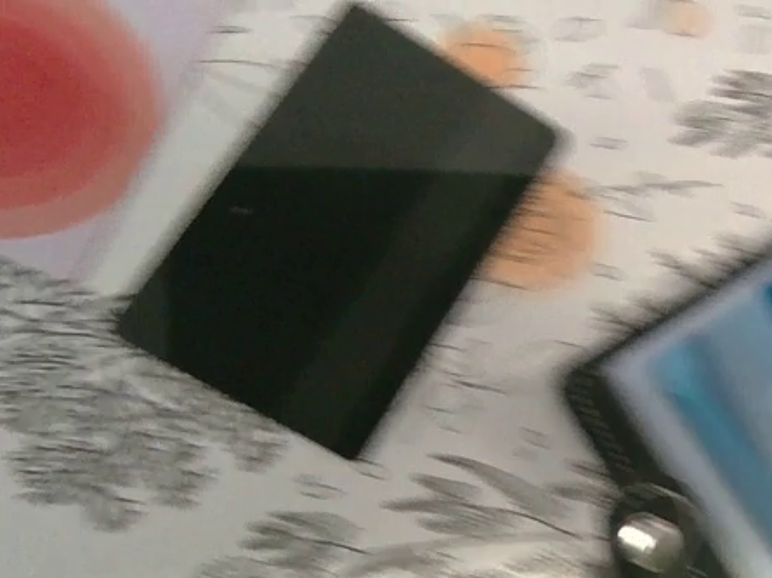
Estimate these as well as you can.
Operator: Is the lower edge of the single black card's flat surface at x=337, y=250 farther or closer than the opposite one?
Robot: closer
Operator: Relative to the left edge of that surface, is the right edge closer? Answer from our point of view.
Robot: yes
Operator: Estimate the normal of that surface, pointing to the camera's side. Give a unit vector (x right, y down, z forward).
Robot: (-0.14, -0.23, -0.96)
